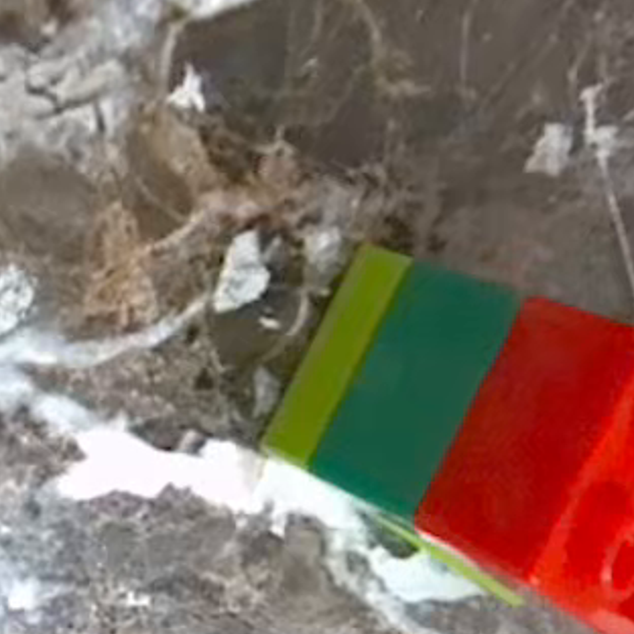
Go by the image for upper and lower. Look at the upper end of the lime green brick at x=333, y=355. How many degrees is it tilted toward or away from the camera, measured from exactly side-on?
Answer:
Away from the camera by 4°
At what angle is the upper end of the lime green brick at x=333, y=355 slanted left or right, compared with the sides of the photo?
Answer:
Right by 26°
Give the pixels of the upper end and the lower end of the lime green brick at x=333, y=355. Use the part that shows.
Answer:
x=385, y=249 and x=283, y=459
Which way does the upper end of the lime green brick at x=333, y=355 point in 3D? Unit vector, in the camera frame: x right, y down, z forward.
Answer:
x=0.45, y=-0.89, z=0.09
